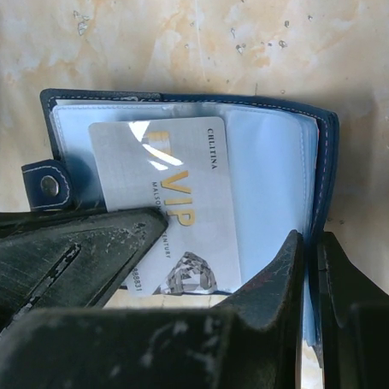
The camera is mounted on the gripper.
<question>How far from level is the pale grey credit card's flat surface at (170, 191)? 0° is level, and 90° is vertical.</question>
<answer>27°</answer>
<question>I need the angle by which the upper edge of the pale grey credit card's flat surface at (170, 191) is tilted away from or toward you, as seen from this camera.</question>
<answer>Toward me by 20°</answer>
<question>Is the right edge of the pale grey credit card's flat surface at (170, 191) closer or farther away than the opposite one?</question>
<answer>Closer</answer>
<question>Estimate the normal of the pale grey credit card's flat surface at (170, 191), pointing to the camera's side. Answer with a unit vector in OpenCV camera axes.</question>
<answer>x=-0.29, y=0.33, z=-0.90</answer>
